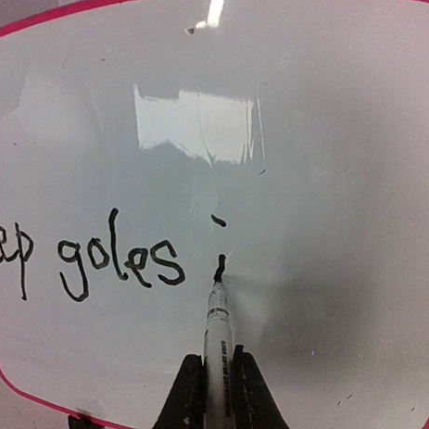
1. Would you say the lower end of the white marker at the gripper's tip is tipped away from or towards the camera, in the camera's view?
Towards
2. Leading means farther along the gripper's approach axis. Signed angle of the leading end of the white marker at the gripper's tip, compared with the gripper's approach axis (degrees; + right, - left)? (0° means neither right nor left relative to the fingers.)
1
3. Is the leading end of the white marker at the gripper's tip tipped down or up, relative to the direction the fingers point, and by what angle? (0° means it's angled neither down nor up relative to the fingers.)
14° down
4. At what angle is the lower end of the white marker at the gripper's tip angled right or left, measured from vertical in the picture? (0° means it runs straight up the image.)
0°
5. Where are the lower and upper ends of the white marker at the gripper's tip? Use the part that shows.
[218, 428] and [219, 255]
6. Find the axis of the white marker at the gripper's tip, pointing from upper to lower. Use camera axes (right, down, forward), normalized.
[-0.02, 0.24, -0.97]
